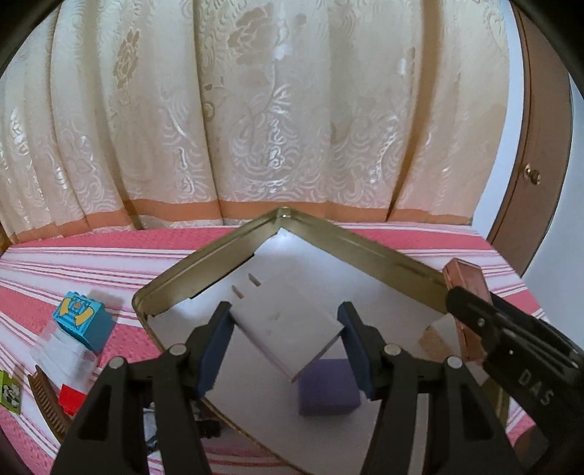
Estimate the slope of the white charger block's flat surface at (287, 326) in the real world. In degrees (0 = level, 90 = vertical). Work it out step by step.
Normal (right, down, forward): (-0.06, -0.70, -0.71)
Up: (0.05, -0.82, -0.56)
Result: 13°
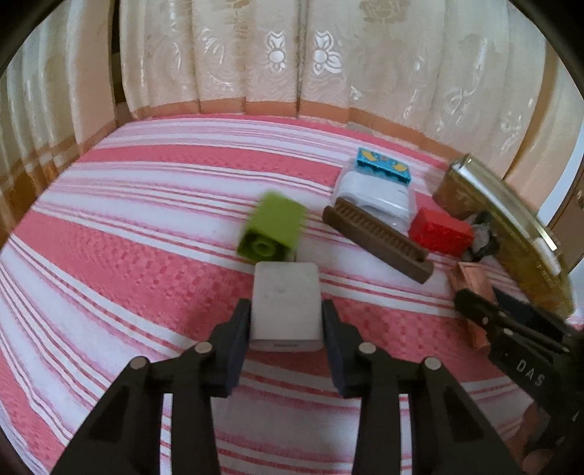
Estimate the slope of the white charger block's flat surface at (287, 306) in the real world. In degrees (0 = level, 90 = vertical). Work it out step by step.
Normal (right, down, forward): (0.05, -0.67, -0.75)
Up: (0.11, -0.67, -0.73)
Result: 4°
